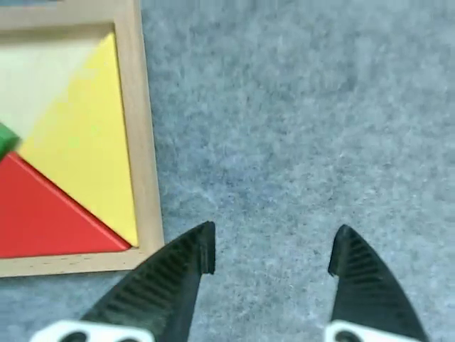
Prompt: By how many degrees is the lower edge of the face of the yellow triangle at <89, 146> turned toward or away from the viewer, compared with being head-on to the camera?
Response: Away by 1 degree.

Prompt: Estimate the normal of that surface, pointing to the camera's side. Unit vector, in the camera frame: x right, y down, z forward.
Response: [-0.02, 0.08, -1.00]

